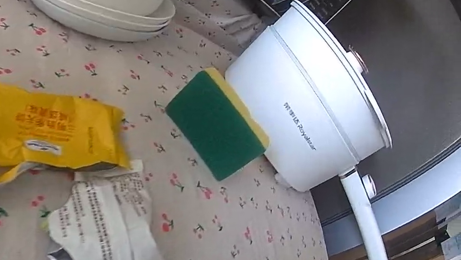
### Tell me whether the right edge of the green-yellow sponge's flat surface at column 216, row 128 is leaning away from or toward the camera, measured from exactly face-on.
toward the camera

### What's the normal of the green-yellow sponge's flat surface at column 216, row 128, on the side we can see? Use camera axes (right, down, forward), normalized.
(-0.28, 0.25, -0.92)

